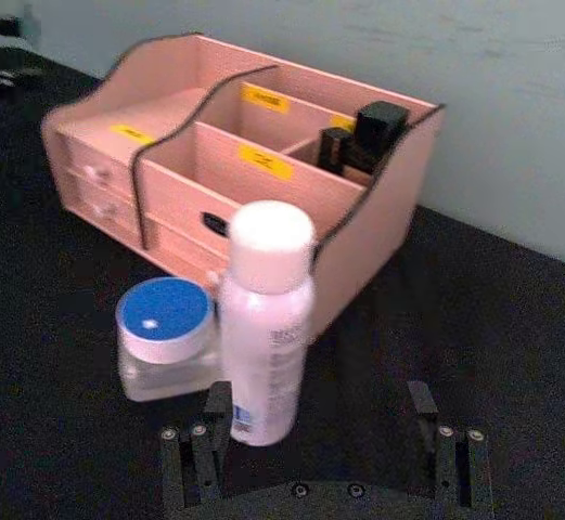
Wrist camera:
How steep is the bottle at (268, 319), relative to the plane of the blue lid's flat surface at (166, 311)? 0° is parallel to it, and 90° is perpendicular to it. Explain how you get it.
Ends: upper (271, 200); lower (264, 445)
Axis, lower to upper (right, down, forward): x=0.04, y=-0.83, z=-0.55
Other normal: x=0.06, y=-0.78, z=-0.62
Result: 85°
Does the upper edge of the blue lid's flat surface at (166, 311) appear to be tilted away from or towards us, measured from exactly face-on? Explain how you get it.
Normal (right, down, forward): x=0.06, y=-0.78, z=-0.62
Result: Away
